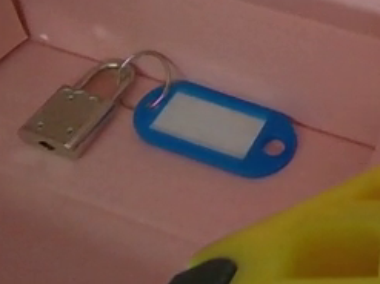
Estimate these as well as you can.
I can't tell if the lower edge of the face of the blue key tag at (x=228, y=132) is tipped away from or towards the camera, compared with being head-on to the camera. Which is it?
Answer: Towards
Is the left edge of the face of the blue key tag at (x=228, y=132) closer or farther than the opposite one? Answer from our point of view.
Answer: Farther
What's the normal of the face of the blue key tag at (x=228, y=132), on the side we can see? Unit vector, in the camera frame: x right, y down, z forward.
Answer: x=-0.36, y=-0.22, z=-0.90
